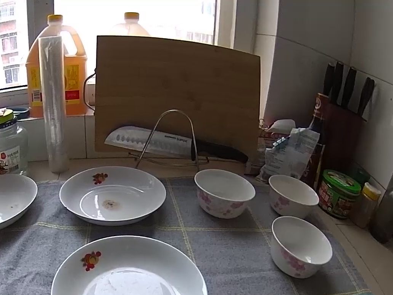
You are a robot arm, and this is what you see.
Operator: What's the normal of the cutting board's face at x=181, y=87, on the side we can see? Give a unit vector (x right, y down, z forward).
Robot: x=0.29, y=0.07, z=-0.96
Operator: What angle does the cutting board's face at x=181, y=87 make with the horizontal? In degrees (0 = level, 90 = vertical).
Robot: 71 deg
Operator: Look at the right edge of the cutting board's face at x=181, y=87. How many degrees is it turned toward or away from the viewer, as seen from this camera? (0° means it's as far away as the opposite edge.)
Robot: 14 deg away
